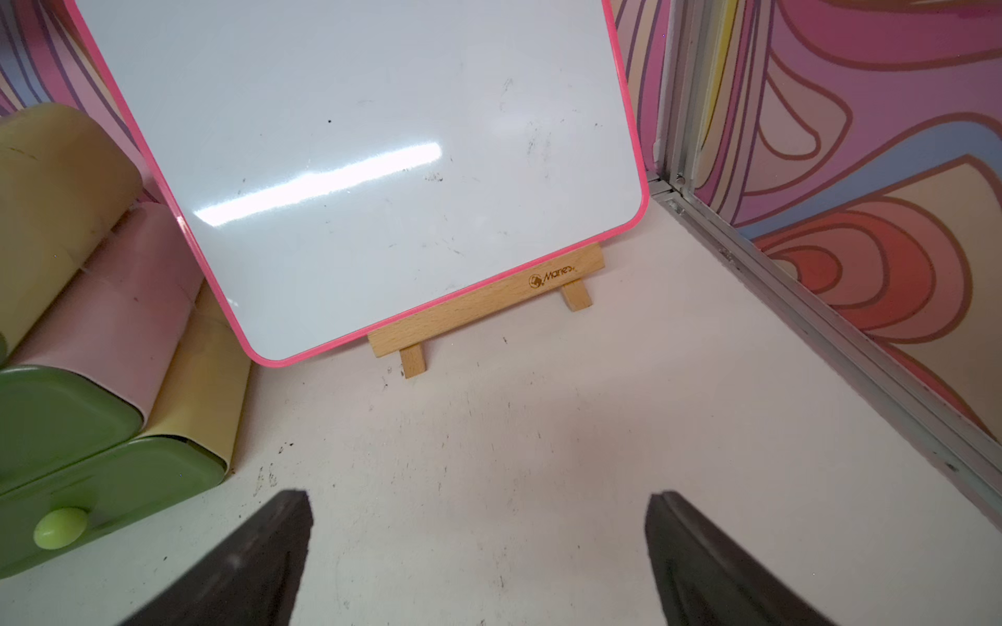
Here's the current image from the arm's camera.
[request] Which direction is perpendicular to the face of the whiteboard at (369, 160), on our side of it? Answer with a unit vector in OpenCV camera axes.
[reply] [0.17, 0.22, -0.96]
